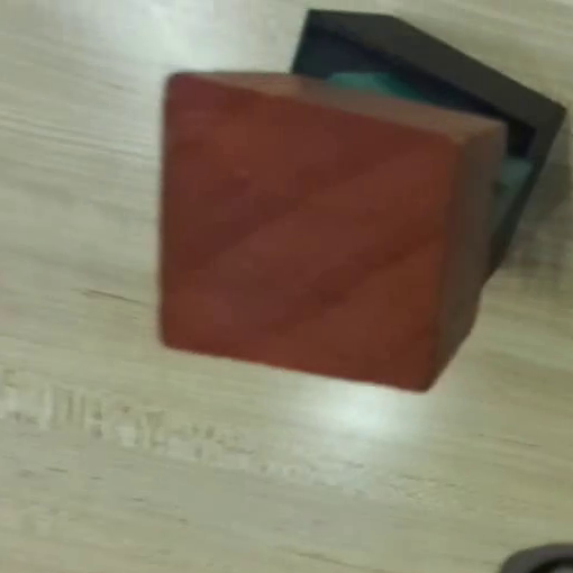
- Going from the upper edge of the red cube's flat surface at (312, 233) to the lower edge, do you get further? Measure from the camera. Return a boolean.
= true
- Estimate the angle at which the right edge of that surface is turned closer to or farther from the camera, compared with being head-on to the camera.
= 23 degrees closer to the camera
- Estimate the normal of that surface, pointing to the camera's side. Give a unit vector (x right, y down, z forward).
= (-0.41, 0.24, -0.88)
